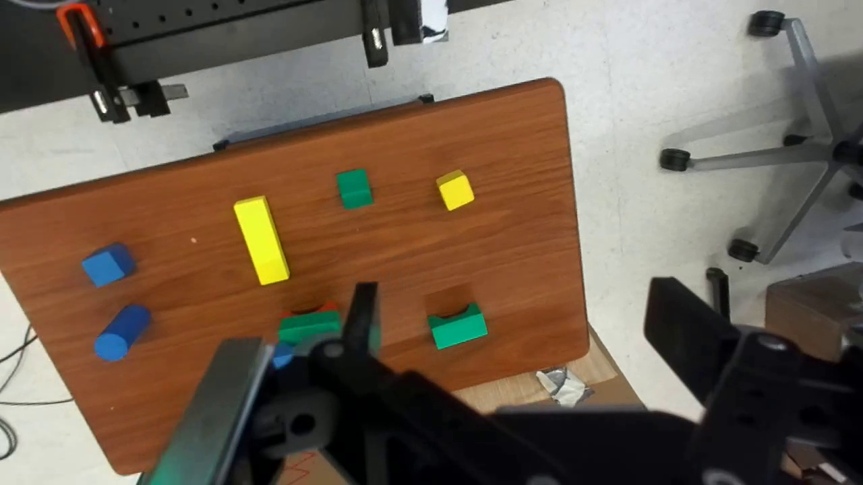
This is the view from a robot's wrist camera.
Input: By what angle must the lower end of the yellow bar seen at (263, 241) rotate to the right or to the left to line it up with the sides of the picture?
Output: turn it left by 19°
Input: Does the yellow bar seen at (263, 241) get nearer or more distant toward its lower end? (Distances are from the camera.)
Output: more distant
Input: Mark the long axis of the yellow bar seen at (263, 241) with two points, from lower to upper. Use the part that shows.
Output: (277, 282) and (248, 199)
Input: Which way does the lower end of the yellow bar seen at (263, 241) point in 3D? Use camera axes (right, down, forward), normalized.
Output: (0.19, 0.92, 0.35)
